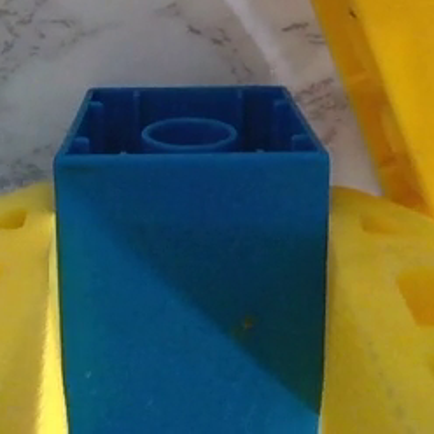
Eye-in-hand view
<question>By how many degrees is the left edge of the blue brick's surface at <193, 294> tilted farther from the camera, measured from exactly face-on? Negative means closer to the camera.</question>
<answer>-1</answer>
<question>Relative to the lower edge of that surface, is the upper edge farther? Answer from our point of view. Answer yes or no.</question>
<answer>no</answer>
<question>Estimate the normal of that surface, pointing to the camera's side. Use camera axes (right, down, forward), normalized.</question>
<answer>x=0.06, y=0.38, z=-0.92</answer>
